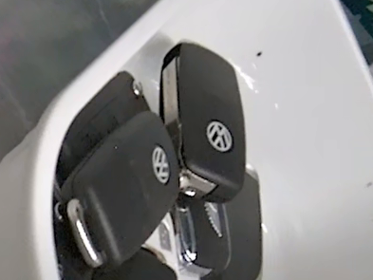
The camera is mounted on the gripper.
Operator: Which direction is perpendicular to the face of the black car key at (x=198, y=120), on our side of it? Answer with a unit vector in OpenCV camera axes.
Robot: x=0.70, y=-0.47, z=-0.54
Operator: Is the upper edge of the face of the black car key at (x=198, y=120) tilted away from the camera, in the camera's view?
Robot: yes
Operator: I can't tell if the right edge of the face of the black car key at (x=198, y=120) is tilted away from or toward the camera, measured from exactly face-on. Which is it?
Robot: away from the camera
